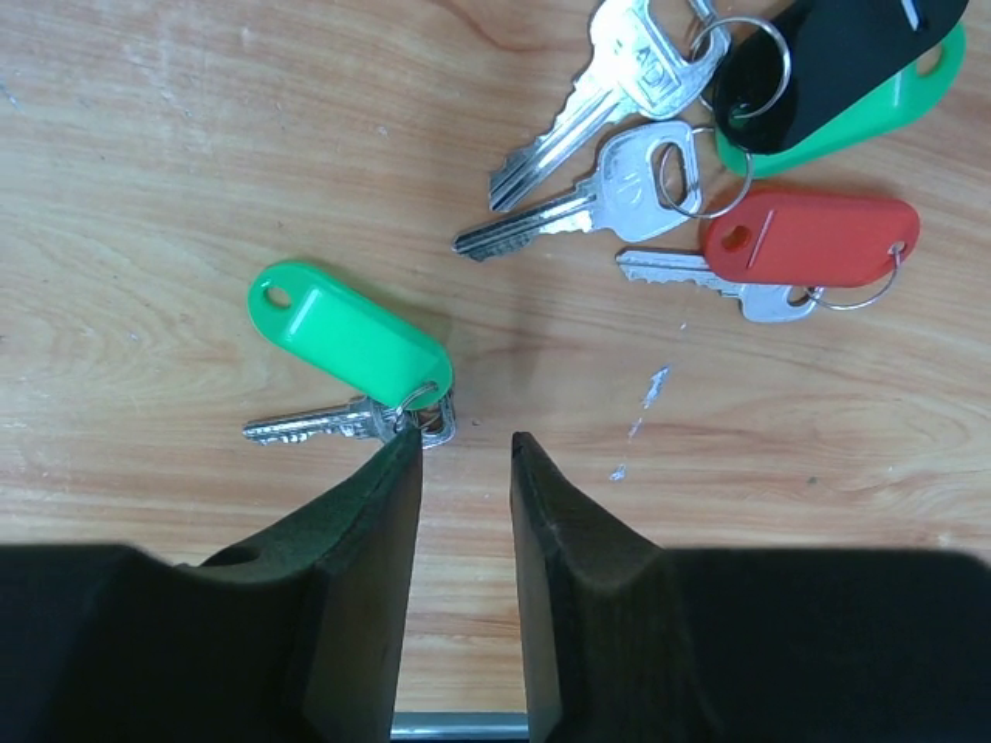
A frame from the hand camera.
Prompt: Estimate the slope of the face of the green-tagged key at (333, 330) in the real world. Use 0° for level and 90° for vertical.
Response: 10°

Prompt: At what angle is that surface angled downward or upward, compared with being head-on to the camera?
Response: Down by 24°

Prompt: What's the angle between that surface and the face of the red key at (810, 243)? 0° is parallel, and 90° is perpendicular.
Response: 10°

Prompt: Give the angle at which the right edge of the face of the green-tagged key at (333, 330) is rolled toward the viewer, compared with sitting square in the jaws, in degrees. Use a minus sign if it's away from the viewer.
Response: -2

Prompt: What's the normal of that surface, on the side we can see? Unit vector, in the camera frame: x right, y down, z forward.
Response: (0.05, 0.46, -0.89)

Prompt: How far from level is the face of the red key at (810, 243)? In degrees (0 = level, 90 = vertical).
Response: 2°

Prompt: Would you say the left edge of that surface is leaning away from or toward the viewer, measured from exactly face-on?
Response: Toward

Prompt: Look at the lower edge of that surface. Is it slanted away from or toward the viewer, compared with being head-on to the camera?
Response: Away

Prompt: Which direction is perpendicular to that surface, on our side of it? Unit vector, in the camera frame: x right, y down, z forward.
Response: (0.08, 0.61, -0.79)

